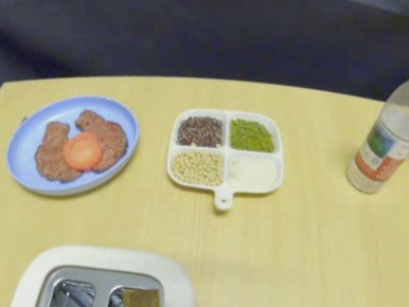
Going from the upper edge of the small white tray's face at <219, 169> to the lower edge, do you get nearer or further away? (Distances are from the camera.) nearer
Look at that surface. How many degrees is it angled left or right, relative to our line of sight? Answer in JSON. {"direction": "right", "degrees": 8}
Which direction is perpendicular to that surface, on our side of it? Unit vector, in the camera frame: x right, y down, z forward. x=0.06, y=-0.66, z=-0.75
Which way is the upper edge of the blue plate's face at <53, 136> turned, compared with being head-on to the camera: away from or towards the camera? away
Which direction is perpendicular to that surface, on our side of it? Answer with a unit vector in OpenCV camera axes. x=0.06, y=-0.65, z=-0.76
